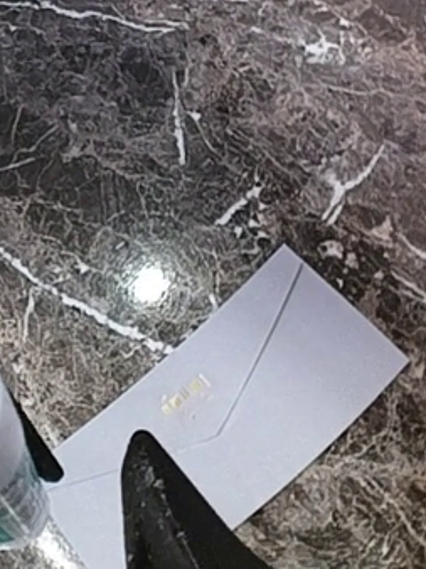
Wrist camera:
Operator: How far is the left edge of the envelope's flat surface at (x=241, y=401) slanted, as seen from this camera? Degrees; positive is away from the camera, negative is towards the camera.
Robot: 5
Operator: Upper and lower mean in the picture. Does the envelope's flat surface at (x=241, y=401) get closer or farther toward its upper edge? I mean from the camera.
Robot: farther
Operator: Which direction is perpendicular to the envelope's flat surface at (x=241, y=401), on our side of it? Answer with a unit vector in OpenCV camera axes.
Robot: x=-0.14, y=-0.33, z=-0.93
